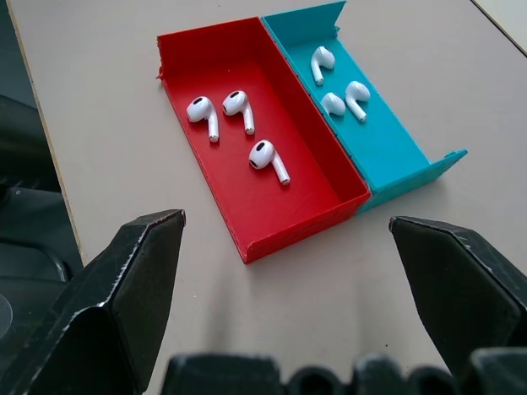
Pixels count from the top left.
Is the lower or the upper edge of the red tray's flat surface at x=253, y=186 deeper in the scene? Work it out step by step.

Normal (right, down, forward): [0.10, -0.45, -0.89]
Result: Upper

